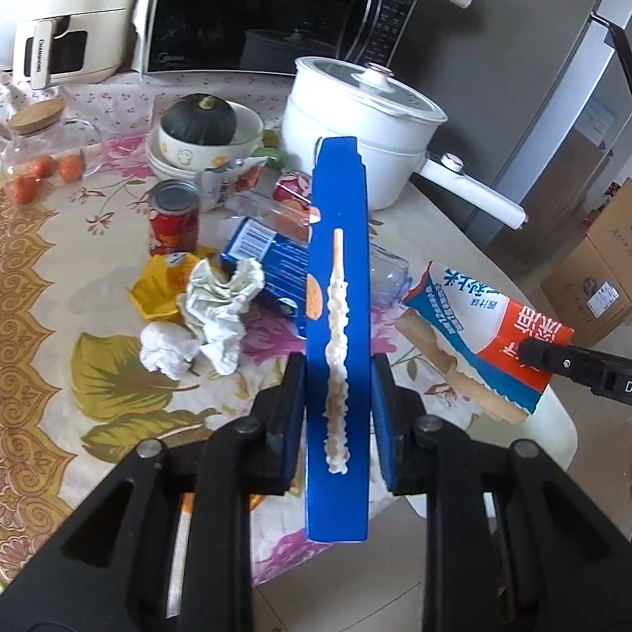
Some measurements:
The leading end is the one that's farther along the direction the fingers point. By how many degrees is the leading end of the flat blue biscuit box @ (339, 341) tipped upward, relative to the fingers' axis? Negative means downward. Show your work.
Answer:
Ends: upper (340, 137); lower (338, 542)
Axis, lower to upper (right, down, forward): x=0.02, y=-0.98, z=0.21
Fingers: x=0.05, y=-0.36, z=0.93
Result: 57
